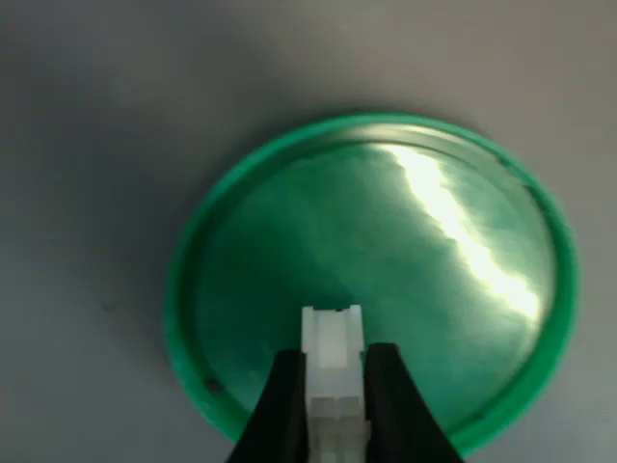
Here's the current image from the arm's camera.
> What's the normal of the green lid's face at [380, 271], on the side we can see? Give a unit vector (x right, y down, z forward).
(0.02, 0.35, -0.94)
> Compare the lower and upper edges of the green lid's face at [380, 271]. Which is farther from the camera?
The lower edge
